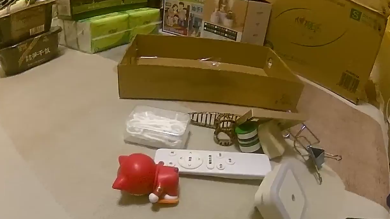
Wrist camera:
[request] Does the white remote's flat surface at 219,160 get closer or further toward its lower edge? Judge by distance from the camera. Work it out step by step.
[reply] Normal (right, down, forward): x=0.04, y=-0.82, z=-0.57
Result: Closer
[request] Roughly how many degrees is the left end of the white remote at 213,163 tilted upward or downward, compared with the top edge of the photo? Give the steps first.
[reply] Ends: left 154,157; right 271,169
Result: Up by 6 degrees
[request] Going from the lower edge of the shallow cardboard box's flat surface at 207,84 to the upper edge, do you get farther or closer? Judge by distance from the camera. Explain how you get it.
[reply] Normal (right, down, forward): x=0.07, y=0.55, z=-0.83
Result: Closer
